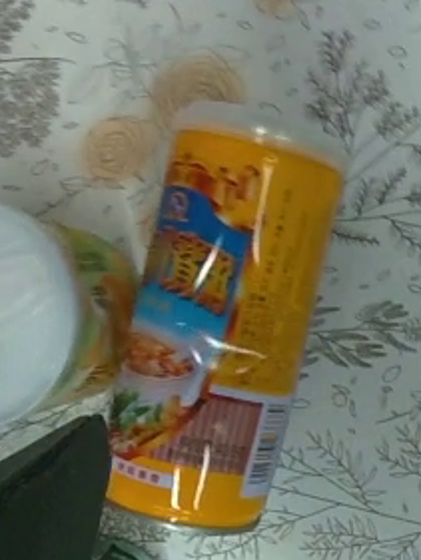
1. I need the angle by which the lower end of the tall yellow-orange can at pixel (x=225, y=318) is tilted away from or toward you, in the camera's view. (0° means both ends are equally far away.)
3° away from me.
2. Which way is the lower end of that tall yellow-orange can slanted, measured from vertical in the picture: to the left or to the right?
To the left.
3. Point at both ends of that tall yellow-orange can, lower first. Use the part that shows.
(x=182, y=525) and (x=268, y=112)
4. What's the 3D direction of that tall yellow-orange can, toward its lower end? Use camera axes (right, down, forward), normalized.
(-0.21, 0.98, 0.00)
